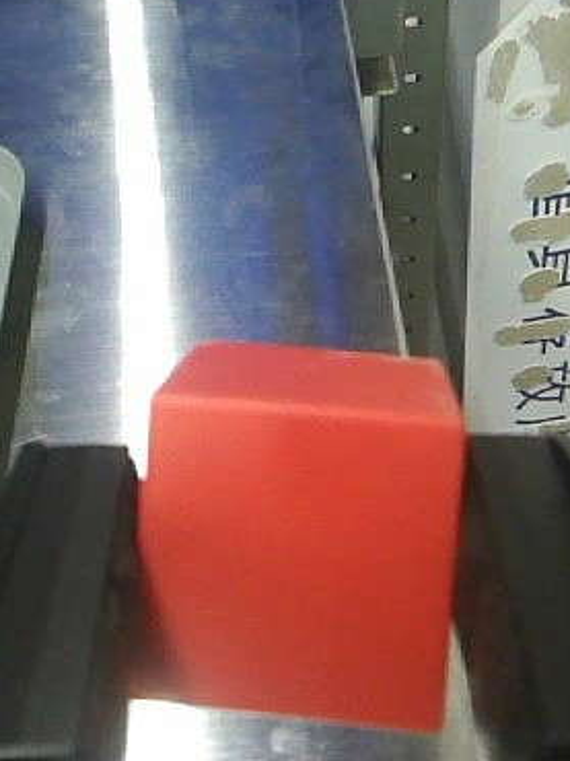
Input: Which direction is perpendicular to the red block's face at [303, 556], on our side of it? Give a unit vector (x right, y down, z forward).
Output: x=-0.08, y=0.26, z=-0.96
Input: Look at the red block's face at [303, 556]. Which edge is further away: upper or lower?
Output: The lower edge
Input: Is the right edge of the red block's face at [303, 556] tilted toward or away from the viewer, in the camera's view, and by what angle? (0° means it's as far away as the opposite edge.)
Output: 4° toward the viewer
